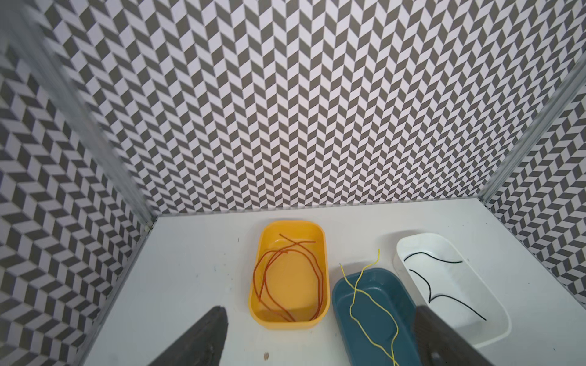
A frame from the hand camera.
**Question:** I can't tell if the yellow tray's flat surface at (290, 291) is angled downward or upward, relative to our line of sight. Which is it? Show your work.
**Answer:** Normal (right, down, forward): [0.01, -0.80, -0.60]
Result: Up

